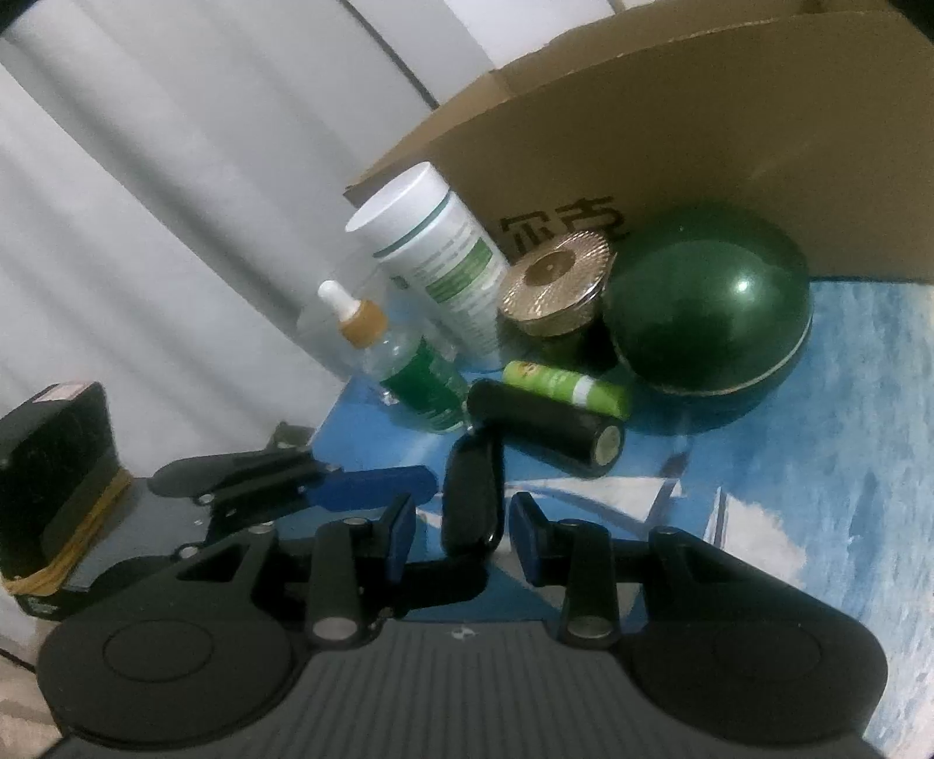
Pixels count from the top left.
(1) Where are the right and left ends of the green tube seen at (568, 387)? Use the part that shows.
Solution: (631, 407) and (504, 368)
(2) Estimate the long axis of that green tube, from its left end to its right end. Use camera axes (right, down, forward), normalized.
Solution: (0.60, 0.21, -0.77)
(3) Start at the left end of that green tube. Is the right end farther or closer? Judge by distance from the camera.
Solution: closer
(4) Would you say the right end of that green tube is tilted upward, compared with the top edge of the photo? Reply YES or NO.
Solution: NO
